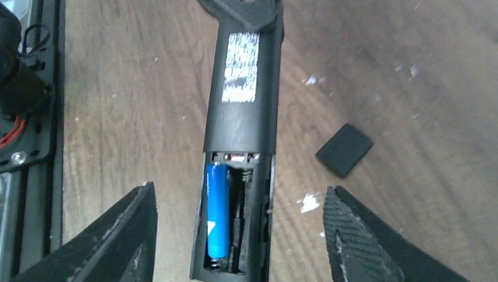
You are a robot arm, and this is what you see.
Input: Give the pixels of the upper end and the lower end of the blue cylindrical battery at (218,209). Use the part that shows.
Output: (216,163) and (219,258)
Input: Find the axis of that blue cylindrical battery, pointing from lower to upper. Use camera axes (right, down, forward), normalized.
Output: [-0.05, -1.00, 0.04]
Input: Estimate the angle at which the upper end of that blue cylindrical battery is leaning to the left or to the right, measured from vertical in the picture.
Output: 2 degrees left
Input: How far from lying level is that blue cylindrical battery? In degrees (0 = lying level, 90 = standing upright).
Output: 24 degrees
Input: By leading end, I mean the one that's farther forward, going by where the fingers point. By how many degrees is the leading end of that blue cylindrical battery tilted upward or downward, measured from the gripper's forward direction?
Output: 54 degrees up
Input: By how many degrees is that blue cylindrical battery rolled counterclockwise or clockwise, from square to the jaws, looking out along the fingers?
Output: 4 degrees CCW
